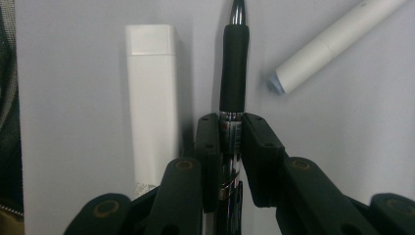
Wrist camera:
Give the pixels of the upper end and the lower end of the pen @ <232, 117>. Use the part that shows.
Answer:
<236, 0> and <228, 234>
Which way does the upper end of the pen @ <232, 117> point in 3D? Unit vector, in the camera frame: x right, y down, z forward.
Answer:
[0.02, -1.00, -0.08]
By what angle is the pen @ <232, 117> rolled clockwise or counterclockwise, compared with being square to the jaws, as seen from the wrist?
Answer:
CW by 1°
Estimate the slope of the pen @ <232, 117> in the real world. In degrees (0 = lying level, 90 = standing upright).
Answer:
4°
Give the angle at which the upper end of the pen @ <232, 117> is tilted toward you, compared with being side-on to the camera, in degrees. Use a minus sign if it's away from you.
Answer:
6
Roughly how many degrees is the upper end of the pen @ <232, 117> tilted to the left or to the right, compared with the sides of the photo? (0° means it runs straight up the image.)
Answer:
right by 2°
